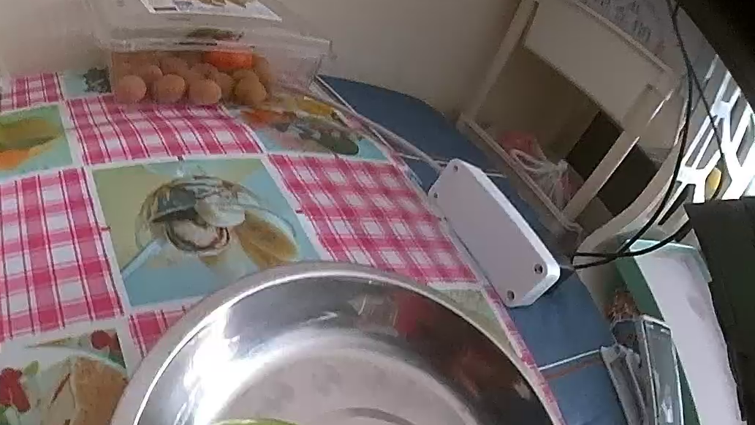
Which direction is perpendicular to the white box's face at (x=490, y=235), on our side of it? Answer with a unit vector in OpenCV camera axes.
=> x=-0.68, y=-0.07, z=-0.73
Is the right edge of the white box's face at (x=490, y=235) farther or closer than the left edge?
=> Closer.
